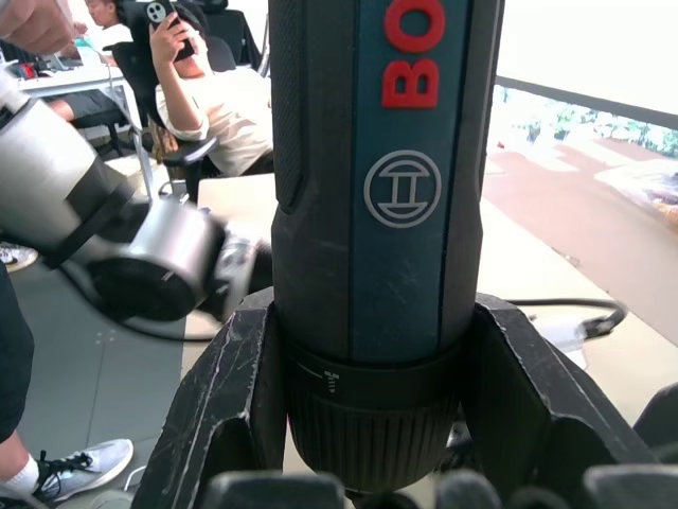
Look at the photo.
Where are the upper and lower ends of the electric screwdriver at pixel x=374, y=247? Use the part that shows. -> x=385, y=0 and x=363, y=492
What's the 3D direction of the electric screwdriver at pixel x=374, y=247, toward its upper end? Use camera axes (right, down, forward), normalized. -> [0.01, -0.94, -0.33]
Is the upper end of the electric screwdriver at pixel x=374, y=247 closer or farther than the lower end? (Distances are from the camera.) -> closer
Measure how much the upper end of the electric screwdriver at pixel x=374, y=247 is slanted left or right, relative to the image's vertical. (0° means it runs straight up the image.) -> 2 deg right
